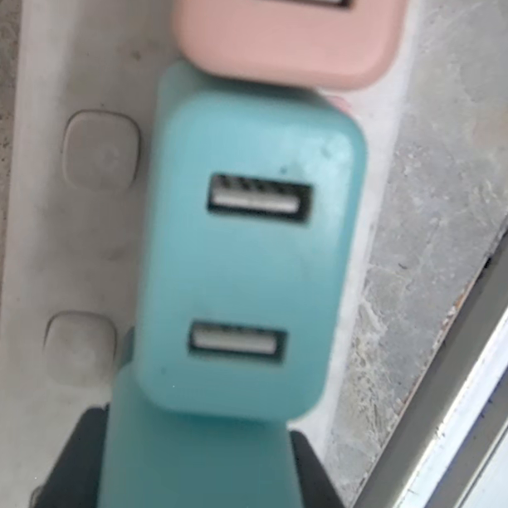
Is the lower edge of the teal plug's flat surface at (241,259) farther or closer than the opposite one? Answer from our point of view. Farther.
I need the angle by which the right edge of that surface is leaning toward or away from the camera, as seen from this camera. 8 degrees away.
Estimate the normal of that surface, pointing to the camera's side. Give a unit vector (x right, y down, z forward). x=0.14, y=0.42, z=-0.90
